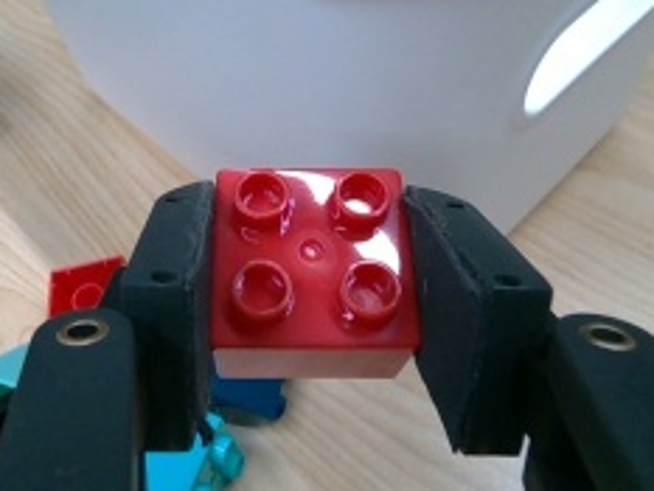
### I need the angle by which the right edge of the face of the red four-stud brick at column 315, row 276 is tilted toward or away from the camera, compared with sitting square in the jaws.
Toward the camera by 1 degree

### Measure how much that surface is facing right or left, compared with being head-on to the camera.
Right by 5 degrees

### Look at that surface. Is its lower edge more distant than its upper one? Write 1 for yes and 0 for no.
0

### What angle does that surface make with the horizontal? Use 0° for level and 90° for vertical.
13 degrees

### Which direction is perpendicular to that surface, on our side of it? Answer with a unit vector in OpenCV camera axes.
(0.09, -0.44, -0.89)

